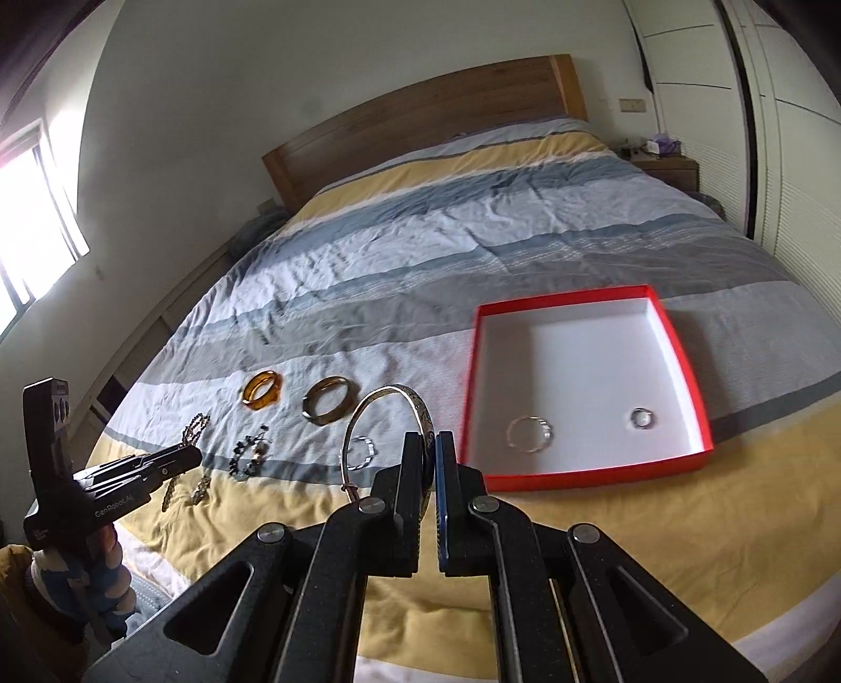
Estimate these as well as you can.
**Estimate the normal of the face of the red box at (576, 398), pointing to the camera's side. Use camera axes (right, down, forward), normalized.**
(-0.34, -0.70, -0.63)

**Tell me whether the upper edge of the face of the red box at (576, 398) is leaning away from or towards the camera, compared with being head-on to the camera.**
Away

